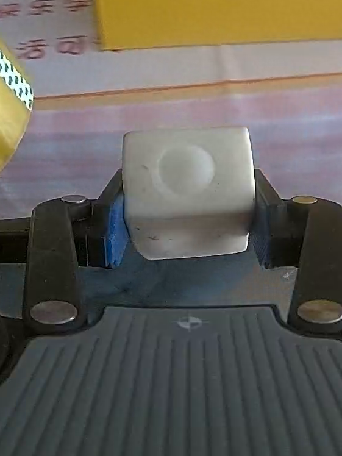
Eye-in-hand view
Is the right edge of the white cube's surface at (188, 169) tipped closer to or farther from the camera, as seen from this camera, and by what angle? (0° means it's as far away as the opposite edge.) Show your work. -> Normal (right, down, forward): (-0.05, -0.25, -0.97)
Result: closer by 1°
